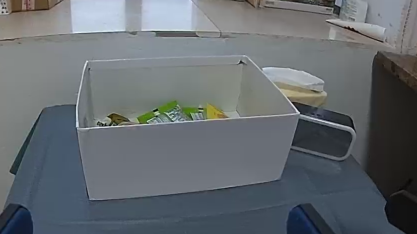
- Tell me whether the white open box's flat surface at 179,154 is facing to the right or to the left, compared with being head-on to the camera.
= to the right
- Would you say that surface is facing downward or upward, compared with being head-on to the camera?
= downward
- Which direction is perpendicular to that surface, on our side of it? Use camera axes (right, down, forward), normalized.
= (0.28, 0.53, -0.80)
